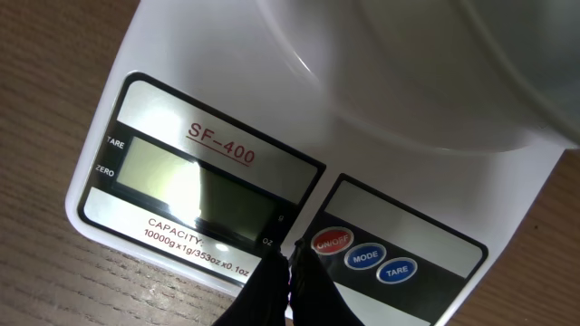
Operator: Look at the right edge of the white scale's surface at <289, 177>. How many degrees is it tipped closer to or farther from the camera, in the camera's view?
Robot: Farther by 3°.
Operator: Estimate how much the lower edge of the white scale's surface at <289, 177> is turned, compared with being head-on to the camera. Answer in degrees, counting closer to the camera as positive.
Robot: -17
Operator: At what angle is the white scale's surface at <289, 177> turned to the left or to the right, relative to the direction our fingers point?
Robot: Right by 4°.
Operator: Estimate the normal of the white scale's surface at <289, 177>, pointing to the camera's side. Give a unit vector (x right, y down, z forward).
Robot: (0.06, 0.25, -0.97)
